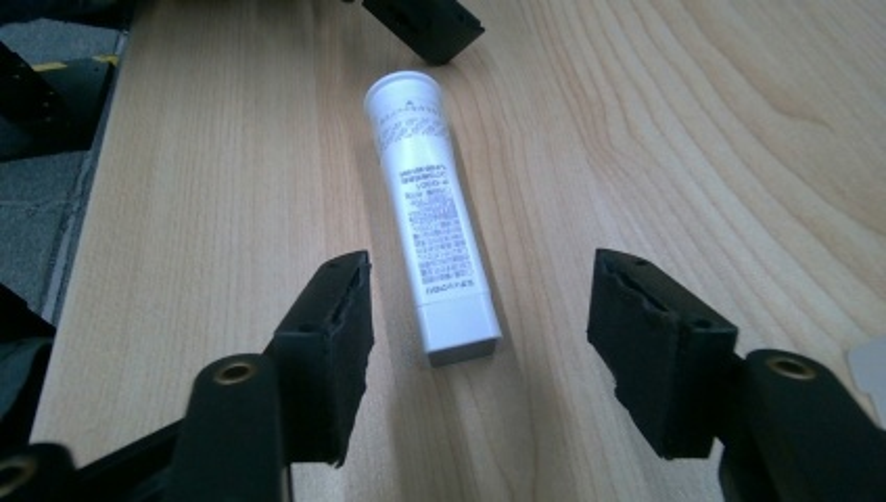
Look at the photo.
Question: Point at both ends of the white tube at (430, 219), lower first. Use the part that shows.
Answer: (464, 359) and (395, 73)

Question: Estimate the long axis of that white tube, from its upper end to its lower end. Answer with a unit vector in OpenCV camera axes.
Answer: x=0.22, y=0.88, z=-0.43

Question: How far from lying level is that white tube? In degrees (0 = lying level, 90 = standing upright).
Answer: 3 degrees

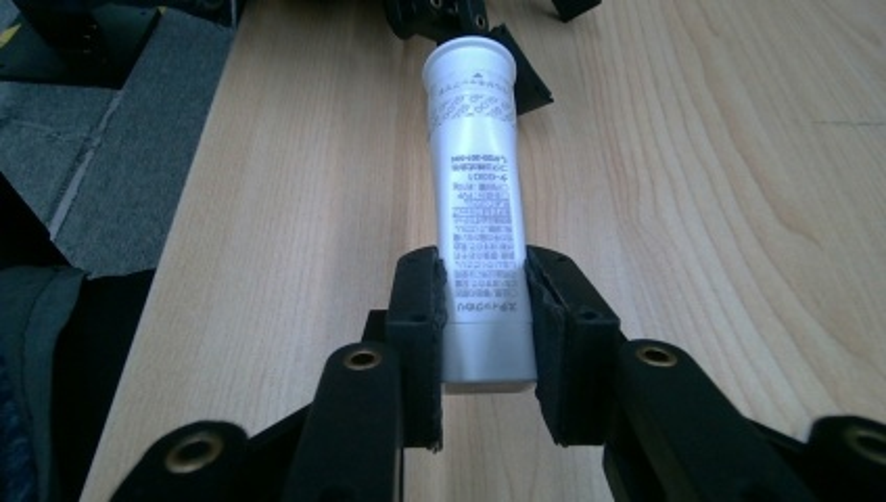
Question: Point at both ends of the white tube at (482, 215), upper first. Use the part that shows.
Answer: (471, 37) and (491, 385)

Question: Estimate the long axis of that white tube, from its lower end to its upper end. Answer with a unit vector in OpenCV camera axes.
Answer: x=-0.04, y=-0.99, z=0.17

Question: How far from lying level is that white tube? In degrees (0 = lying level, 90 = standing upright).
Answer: 20 degrees

